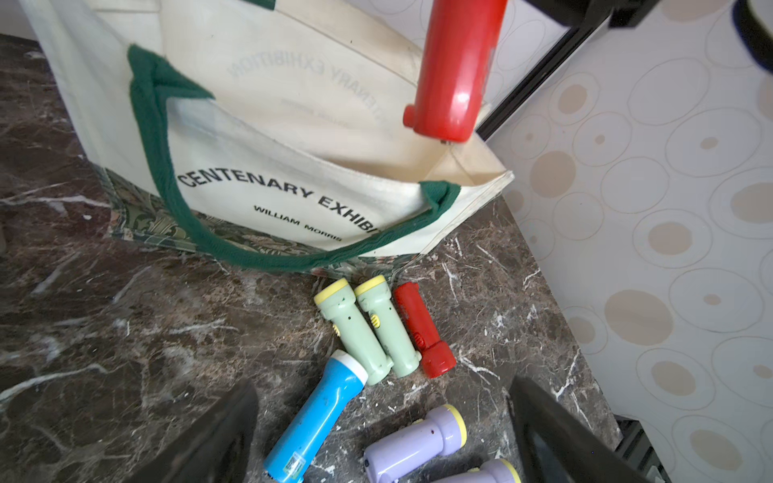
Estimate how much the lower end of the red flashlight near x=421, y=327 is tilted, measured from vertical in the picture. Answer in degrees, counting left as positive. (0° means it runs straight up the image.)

-24

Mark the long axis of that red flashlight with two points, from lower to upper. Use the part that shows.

x=443, y=374 and x=402, y=284

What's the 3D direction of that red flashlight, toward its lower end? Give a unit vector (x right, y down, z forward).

(0.41, 0.85, -0.33)

